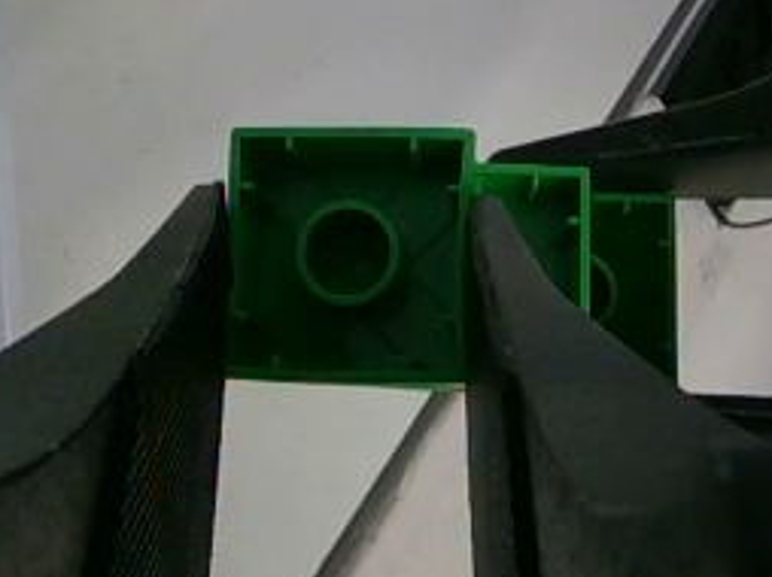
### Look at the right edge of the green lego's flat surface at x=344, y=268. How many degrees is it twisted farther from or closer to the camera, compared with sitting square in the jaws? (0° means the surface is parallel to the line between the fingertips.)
0 degrees.

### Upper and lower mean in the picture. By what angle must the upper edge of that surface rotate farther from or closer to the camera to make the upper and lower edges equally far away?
Turn it closer to the camera by 1 degree.

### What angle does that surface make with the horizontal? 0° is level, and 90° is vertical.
49 degrees.

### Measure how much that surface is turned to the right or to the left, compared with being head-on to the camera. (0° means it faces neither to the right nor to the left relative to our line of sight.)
To the left by 3 degrees.

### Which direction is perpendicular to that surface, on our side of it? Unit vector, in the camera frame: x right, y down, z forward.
x=-0.02, y=-0.01, z=-1.00

